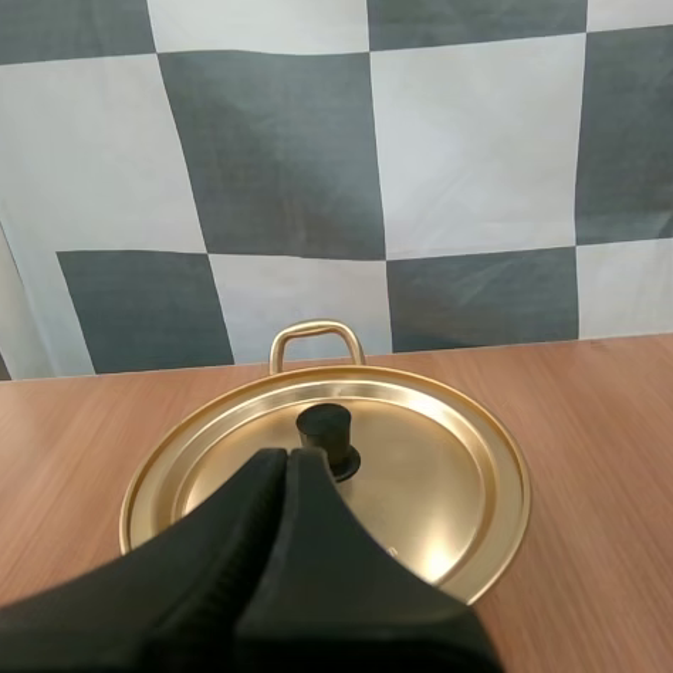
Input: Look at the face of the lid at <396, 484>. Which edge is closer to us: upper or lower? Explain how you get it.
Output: Normal (right, down, forward): x=-0.13, y=-0.87, z=-0.47
Result: Lower.
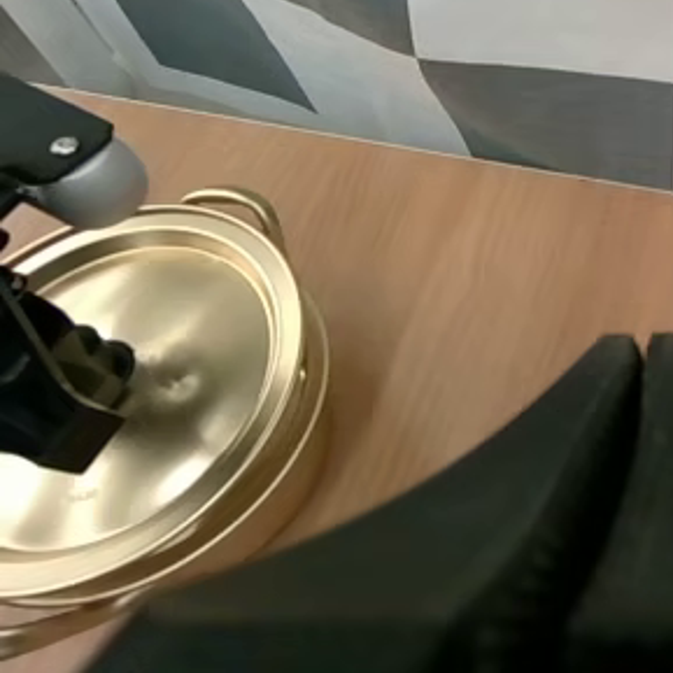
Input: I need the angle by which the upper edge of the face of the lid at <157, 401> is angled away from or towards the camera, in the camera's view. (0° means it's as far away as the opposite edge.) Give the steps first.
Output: Normal (right, down, forward): x=-0.28, y=-0.44, z=-0.85
Result: Away by 26°.
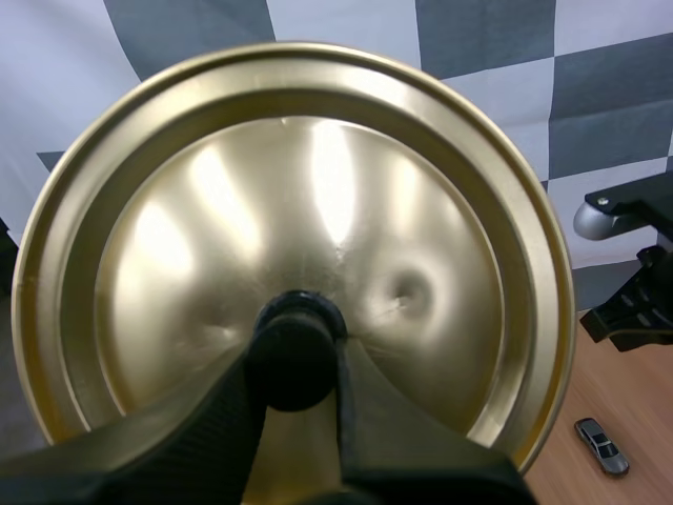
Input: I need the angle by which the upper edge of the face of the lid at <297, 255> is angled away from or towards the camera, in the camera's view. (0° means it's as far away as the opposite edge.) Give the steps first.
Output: Normal (right, down, forward): x=-0.03, y=0.05, z=-1.00
Result: Towards by 3°.
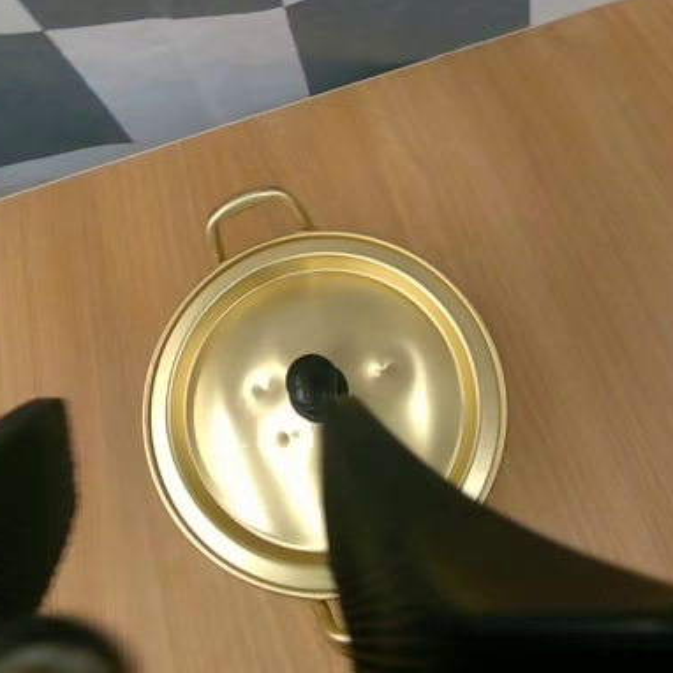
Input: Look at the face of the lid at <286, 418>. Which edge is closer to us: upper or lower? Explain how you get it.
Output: Normal (right, down, forward): x=-0.14, y=-0.26, z=-0.95
Result: Lower.
